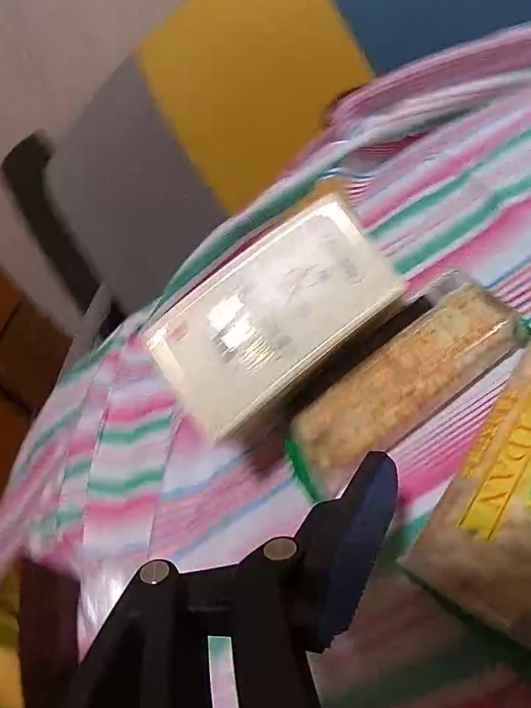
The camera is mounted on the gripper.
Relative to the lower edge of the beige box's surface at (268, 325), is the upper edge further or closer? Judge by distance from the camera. Further
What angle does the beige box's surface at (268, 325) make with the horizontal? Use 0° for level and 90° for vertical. 50 deg
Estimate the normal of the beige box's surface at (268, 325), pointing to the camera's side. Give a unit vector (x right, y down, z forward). (-0.18, -0.10, -0.98)
